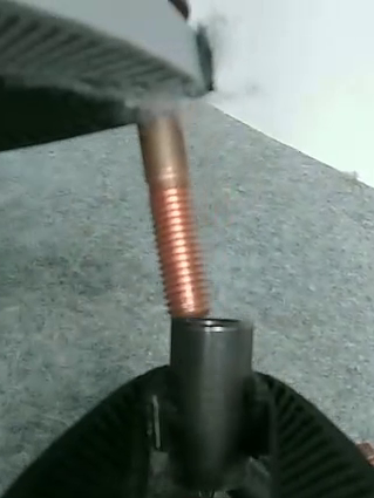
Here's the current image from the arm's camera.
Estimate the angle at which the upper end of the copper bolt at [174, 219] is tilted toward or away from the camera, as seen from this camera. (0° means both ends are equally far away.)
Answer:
away from the camera by 5°
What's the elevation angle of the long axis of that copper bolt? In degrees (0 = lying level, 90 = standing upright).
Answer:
50°
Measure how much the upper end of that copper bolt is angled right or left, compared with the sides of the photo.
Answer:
left by 9°
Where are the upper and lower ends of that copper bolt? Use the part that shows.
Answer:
[157, 113] and [190, 319]
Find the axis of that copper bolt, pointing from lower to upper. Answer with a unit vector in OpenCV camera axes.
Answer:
x=-0.15, y=-0.99, z=0.03
